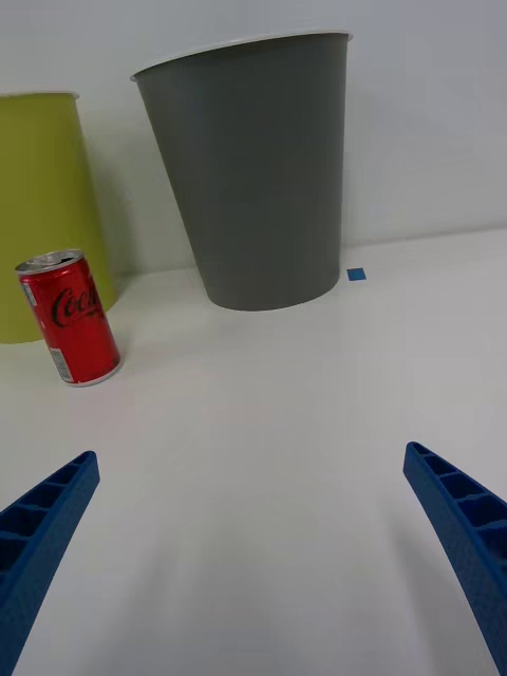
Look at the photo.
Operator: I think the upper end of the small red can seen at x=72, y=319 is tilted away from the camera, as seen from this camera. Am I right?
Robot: No
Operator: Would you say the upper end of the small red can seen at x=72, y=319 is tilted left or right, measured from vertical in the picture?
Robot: Left
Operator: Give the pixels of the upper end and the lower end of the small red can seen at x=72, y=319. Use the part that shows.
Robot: x=48, y=253 and x=95, y=383
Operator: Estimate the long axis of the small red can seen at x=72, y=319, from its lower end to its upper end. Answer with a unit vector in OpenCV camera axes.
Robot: x=-0.13, y=-0.88, z=-0.46
